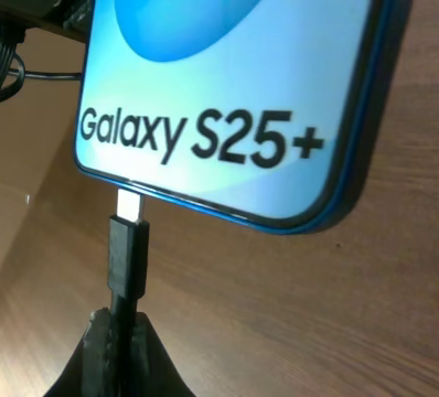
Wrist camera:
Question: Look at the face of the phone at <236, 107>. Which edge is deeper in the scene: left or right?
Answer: The left edge.

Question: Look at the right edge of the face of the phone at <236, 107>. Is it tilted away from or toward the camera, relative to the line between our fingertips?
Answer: Toward the camera.

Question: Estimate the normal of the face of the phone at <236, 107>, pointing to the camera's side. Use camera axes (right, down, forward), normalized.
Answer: (-0.56, -0.03, -0.83)

